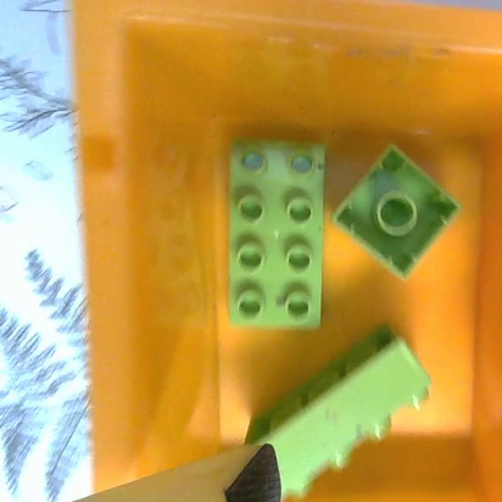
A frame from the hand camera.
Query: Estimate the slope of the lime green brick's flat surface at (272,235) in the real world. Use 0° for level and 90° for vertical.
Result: 3 degrees
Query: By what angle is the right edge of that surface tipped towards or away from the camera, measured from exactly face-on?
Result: towards the camera by 4 degrees
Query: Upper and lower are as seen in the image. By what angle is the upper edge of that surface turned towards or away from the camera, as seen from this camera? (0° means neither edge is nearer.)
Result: towards the camera by 2 degrees
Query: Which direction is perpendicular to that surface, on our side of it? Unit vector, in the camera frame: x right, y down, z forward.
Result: x=-0.11, y=0.06, z=-0.99
